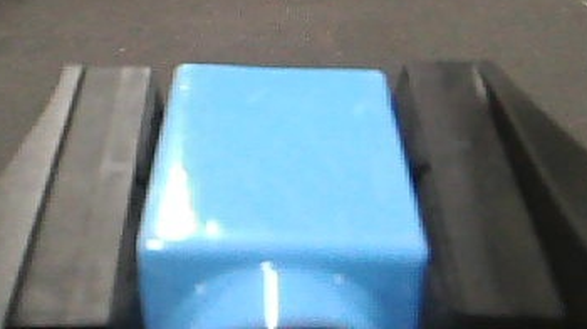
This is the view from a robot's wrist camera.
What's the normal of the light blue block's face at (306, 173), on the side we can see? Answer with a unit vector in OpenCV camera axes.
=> x=0.08, y=-0.78, z=-0.62
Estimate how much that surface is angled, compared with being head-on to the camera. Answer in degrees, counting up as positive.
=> 51
